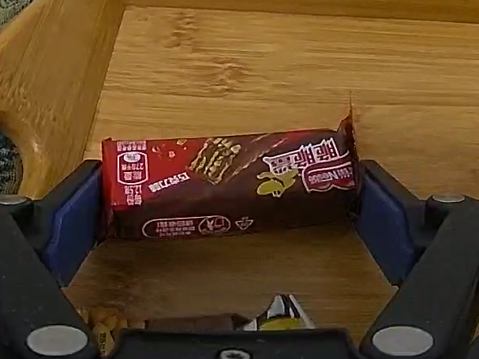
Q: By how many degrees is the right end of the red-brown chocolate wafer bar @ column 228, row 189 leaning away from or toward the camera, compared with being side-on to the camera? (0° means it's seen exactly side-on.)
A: away by 4 deg
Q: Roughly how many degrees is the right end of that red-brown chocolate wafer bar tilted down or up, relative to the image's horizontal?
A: up by 7 deg
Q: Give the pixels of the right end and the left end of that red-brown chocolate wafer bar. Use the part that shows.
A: column 359, row 170 and column 96, row 201
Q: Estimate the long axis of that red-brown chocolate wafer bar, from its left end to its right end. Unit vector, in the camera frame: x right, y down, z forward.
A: x=0.99, y=-0.12, z=0.08
